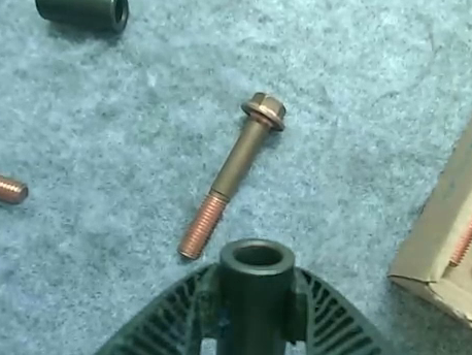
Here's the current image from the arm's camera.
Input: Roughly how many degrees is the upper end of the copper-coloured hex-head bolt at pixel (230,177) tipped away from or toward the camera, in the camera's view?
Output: Away by 3°
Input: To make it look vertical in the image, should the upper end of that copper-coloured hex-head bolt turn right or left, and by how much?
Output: Turn it left by 29°
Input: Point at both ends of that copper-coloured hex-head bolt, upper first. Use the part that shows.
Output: (274,97) and (185,257)
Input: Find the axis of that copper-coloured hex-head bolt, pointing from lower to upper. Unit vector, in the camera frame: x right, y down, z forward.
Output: [0.49, -0.87, 0.06]
